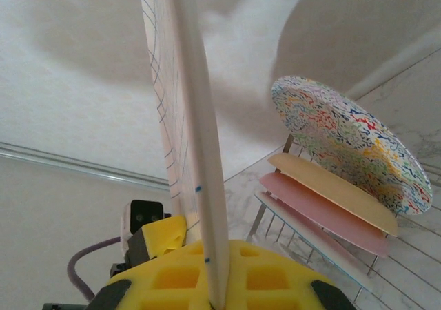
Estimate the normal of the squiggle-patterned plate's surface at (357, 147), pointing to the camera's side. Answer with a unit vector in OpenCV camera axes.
x=-0.73, y=0.69, z=-0.05
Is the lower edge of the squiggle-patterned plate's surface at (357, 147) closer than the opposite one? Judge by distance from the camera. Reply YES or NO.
NO
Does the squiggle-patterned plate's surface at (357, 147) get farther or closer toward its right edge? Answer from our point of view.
Closer.
